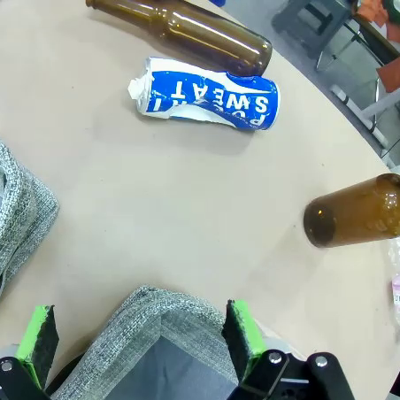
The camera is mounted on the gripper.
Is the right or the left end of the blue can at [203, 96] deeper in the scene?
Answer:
The right end.
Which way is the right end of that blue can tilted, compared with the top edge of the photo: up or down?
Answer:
Down.
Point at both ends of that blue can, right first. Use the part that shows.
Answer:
[278, 113] and [128, 83]
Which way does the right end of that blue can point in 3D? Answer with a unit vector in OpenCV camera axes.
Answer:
(0.91, 0.07, 0.40)
